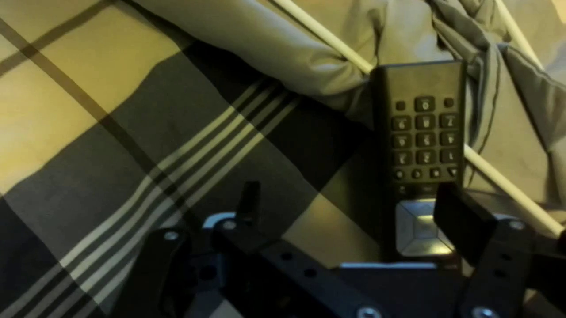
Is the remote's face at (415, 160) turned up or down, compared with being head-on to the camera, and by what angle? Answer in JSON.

{"direction": "down", "degrees": 6}

